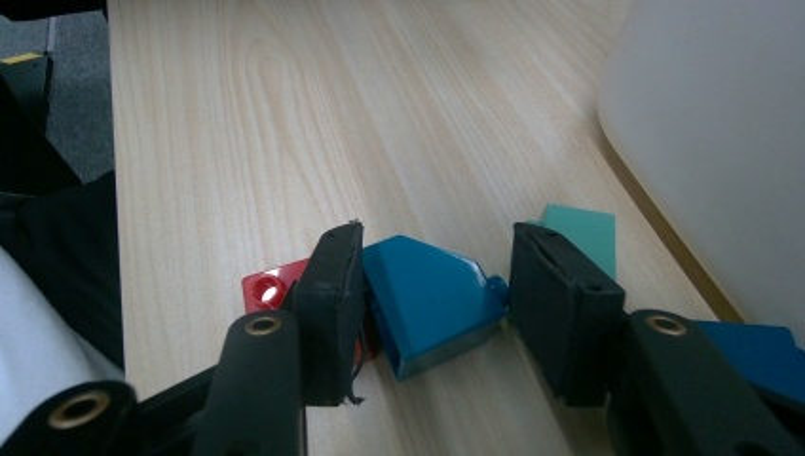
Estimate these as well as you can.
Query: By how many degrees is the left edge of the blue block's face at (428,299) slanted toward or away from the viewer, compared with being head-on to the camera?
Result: 4° toward the viewer
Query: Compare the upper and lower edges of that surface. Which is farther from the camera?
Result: the upper edge
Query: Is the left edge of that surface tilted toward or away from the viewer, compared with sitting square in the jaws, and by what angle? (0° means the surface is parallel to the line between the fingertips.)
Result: 0°
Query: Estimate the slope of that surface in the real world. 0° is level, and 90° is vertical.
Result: 4°
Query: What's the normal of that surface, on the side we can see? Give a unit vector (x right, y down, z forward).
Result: (0.01, -0.51, -0.86)
